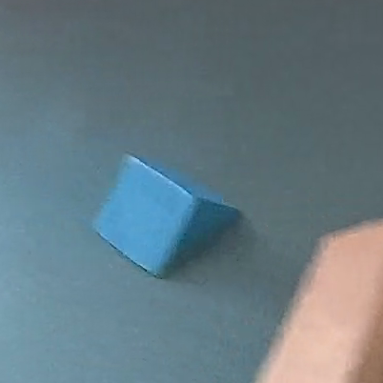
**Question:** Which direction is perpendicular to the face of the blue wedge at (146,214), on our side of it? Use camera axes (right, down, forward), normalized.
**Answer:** (-0.51, -0.13, -0.85)

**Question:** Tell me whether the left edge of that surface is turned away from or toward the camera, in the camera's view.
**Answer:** Away.

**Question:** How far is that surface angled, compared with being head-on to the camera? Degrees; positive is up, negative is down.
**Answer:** 6

